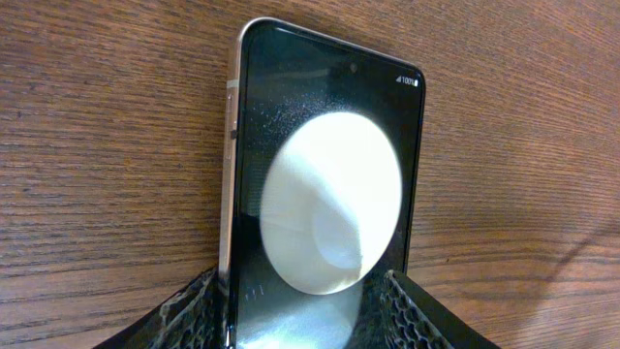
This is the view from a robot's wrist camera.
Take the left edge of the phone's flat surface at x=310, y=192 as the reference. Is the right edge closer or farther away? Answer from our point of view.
farther away
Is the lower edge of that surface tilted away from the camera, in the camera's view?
yep
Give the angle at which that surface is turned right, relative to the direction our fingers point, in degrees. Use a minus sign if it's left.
27
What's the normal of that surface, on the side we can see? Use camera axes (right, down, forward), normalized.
[0.43, 0.10, -0.89]
